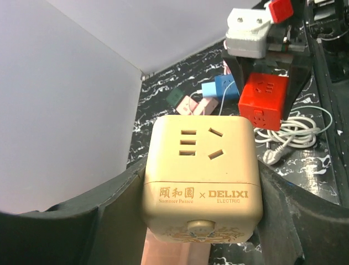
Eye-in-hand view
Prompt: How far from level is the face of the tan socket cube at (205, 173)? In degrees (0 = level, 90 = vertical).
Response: 37°

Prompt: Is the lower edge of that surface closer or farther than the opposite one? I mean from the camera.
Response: closer

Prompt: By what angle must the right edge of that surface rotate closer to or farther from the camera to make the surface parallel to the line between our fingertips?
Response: 0°

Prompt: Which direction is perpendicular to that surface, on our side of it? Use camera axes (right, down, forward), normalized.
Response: x=-0.10, y=-0.62, z=-0.78

